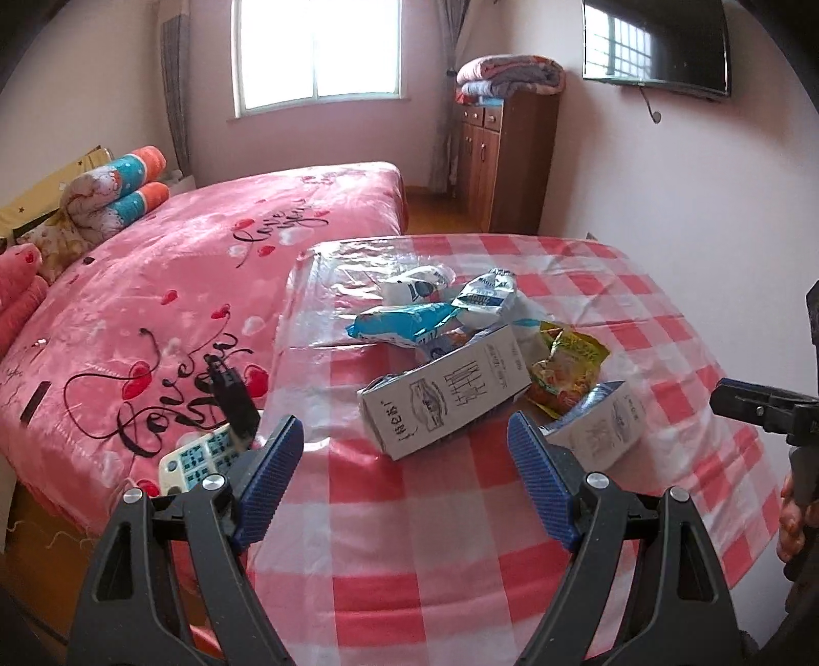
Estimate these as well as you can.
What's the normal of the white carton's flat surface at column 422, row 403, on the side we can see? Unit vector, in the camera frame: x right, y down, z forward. [0.18, -0.13, -0.98]
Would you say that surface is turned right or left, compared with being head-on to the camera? right
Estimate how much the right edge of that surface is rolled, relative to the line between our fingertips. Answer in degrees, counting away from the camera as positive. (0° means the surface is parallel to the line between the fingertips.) 8
